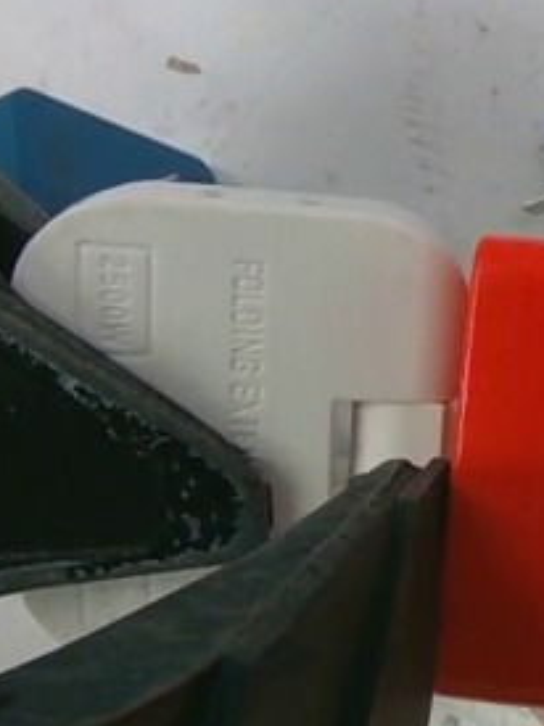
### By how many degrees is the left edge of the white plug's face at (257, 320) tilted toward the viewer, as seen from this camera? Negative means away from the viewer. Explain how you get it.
Normal (right, down, forward): (-0.10, 0.27, -0.96)
Result: -7

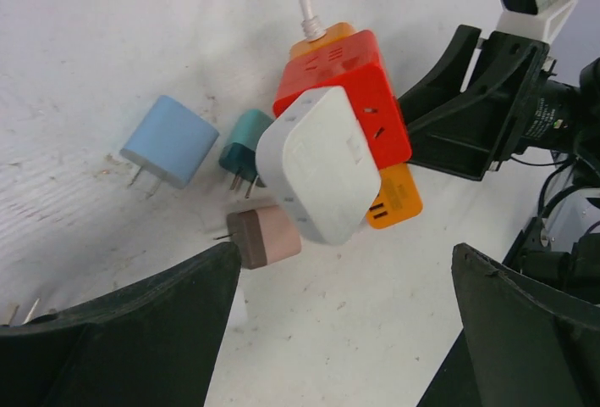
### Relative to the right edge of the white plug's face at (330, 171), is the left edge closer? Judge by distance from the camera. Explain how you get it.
Normal (right, down, forward): (0.68, 0.07, -0.73)
Result: yes

